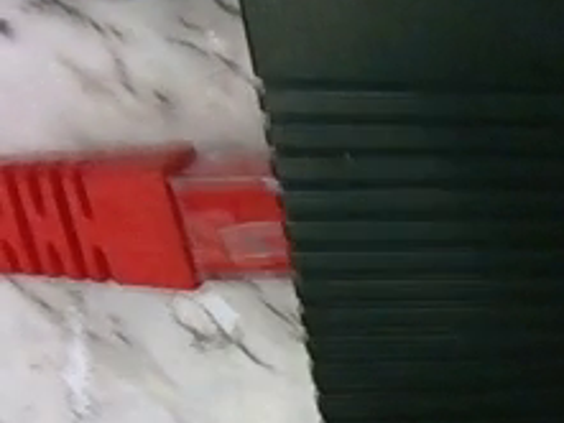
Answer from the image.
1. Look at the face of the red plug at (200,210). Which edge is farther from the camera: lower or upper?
the lower edge
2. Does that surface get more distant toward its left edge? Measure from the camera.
yes
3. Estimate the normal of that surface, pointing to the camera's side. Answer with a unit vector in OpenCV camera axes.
(-0.33, 0.35, -0.88)
